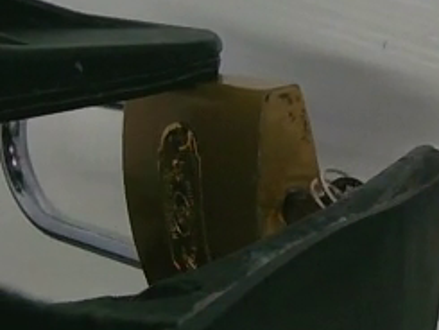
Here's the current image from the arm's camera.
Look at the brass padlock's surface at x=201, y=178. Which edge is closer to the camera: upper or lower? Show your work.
Normal (right, down, forward): x=-0.74, y=0.19, z=-0.64
Result: Upper.

